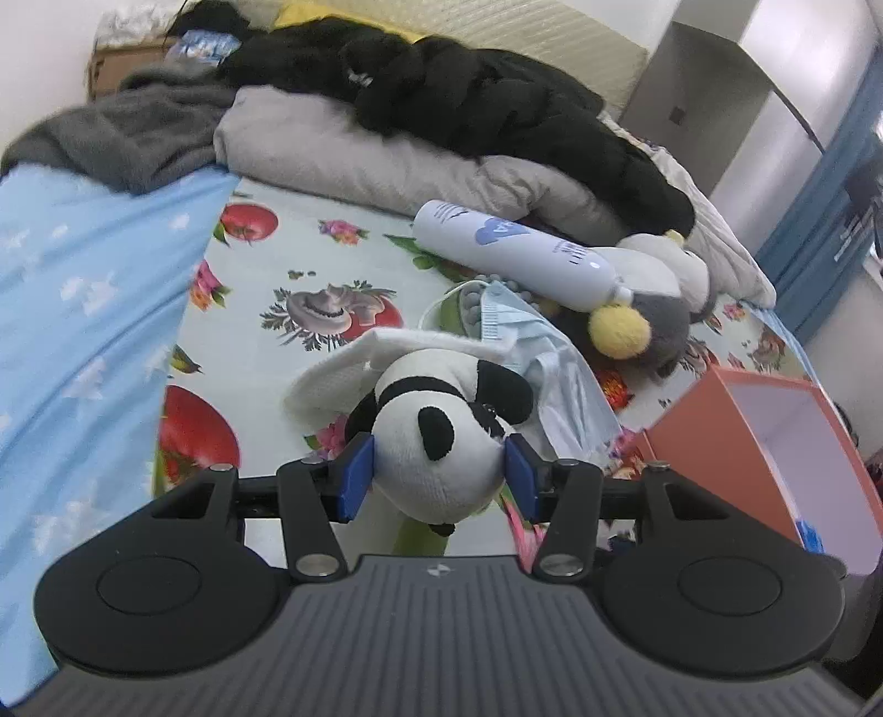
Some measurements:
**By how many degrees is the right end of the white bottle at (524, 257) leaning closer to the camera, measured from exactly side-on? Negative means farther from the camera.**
21

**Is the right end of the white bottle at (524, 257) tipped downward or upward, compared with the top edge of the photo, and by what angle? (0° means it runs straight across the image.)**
20° down

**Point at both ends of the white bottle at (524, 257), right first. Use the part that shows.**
(631, 299) and (414, 220)

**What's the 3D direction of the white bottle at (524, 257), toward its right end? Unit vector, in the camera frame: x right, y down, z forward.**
(0.81, 0.41, -0.41)

